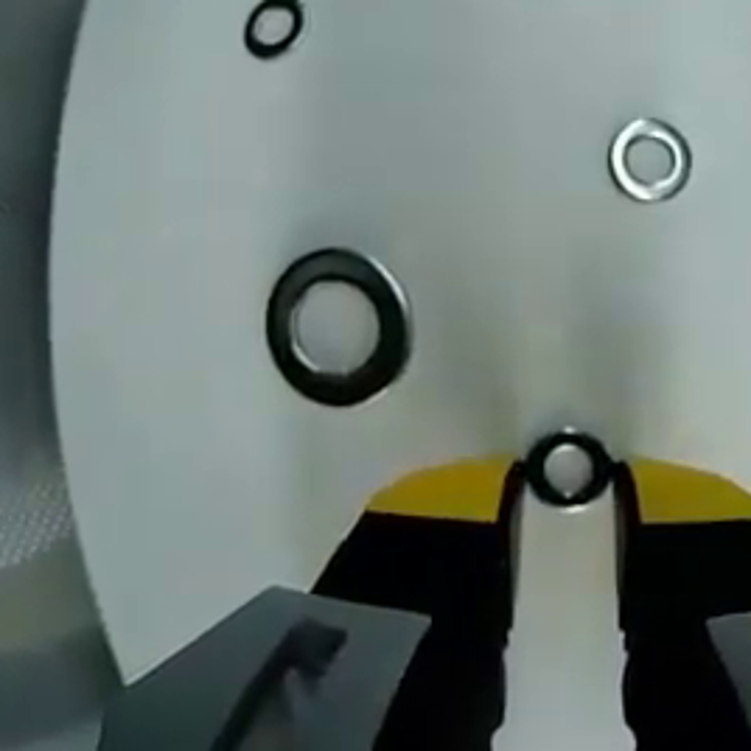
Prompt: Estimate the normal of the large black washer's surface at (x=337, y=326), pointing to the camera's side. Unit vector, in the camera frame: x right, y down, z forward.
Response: (-0.30, 0.11, -0.95)

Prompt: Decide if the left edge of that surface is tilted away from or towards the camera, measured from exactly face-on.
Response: Away from the camera.

